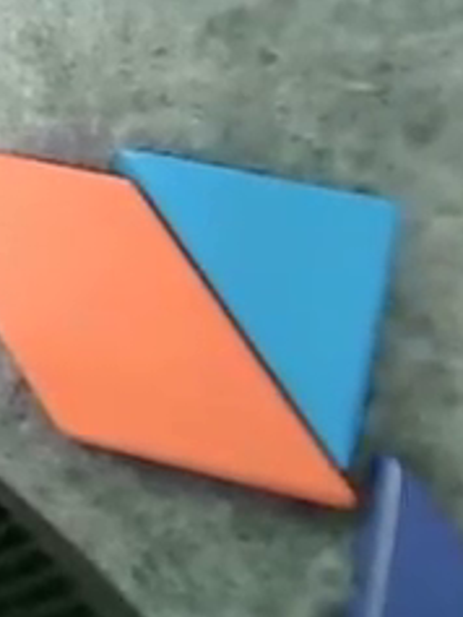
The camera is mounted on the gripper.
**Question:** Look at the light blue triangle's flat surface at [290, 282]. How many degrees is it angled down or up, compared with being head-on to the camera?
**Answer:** Up by 7°.

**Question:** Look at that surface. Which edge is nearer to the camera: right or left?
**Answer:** Left.

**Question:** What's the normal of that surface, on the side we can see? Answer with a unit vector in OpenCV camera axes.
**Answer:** [0.13, -0.11, -0.99]

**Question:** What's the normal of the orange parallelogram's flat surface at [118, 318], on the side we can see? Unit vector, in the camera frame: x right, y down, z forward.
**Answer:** [0.17, -0.09, -0.98]

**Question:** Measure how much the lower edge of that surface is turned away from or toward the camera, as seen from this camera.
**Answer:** Toward by 5°.

